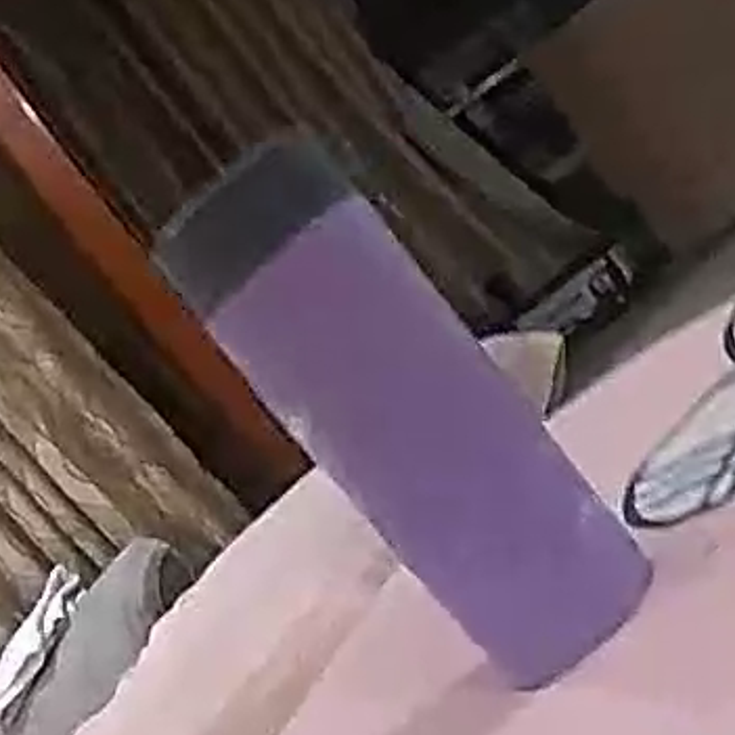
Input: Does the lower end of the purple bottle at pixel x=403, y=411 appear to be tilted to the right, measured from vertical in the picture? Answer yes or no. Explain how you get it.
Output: Ends: lower x=601, y=642; upper x=217, y=178
Result: Yes.
